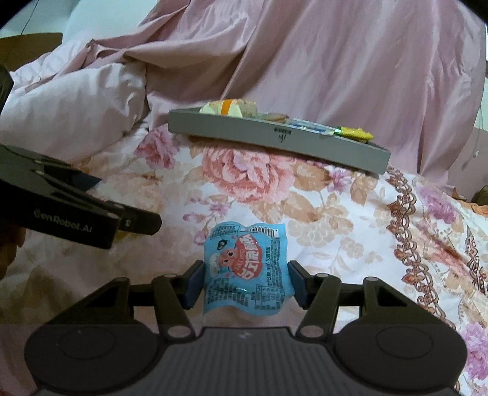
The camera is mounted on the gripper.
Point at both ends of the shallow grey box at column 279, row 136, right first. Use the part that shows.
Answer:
column 387, row 166 and column 167, row 120
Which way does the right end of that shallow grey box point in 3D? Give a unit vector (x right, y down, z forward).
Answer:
x=0.97, y=0.22, z=-0.14
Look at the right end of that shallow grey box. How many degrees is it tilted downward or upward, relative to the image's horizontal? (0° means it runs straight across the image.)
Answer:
Down by 12 degrees.
